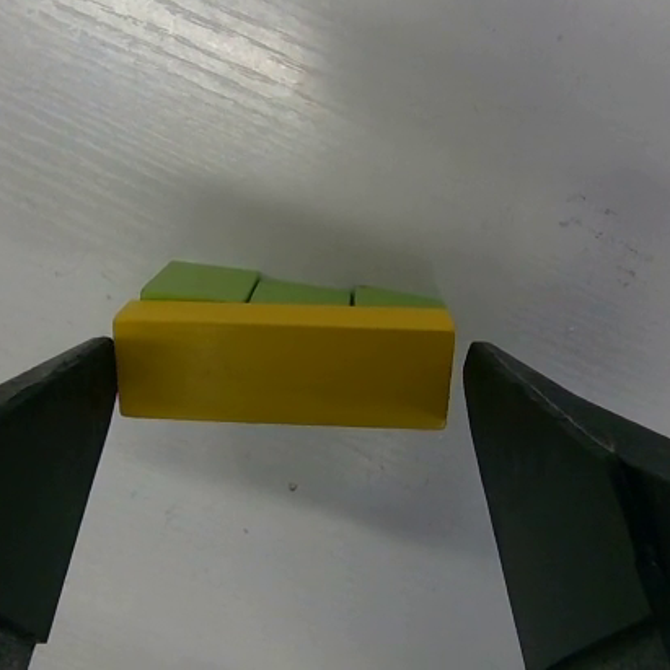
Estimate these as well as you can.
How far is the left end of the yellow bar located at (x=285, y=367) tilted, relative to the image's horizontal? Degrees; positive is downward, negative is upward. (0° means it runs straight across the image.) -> 0
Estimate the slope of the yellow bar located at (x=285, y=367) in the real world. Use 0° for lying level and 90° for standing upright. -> 3°
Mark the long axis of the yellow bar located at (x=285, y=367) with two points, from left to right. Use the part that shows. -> (x=112, y=366) and (x=454, y=367)
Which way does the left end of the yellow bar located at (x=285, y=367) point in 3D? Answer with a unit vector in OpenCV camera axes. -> (-1.00, 0.00, -0.02)
